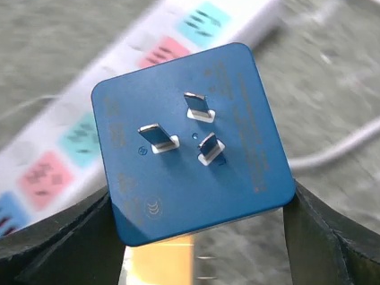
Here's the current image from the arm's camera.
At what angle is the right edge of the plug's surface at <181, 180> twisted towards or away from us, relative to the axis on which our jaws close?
4 deg towards.
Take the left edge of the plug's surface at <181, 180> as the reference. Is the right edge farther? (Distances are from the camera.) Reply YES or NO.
NO
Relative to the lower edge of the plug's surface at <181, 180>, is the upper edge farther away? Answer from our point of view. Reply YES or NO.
YES
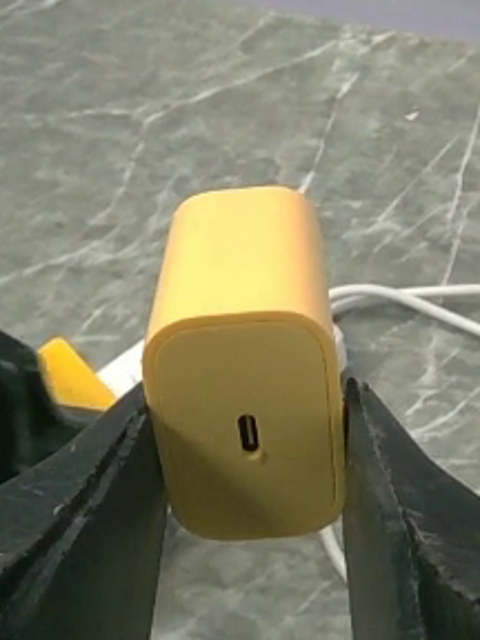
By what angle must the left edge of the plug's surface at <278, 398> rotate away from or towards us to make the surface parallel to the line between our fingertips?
Turn it 3 deg away from us.
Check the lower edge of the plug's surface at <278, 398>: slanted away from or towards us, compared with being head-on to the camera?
Away.
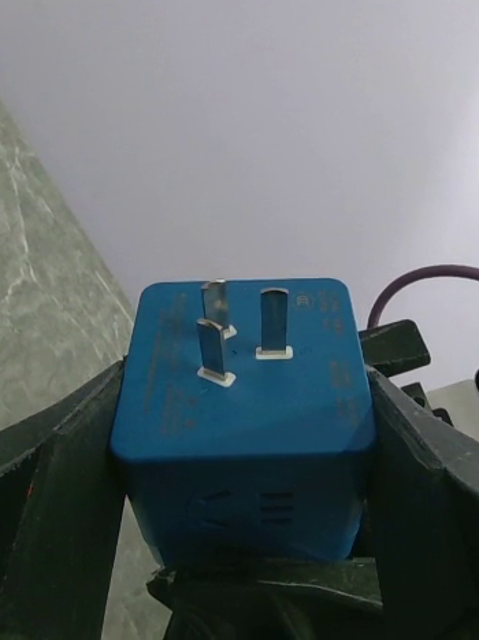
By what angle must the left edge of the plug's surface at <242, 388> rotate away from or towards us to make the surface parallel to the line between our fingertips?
Turn it 1 deg away from us.
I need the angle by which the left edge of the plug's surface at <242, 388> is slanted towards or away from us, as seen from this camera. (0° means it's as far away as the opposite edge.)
2 deg away.
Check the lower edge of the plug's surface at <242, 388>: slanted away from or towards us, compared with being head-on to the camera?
Towards.
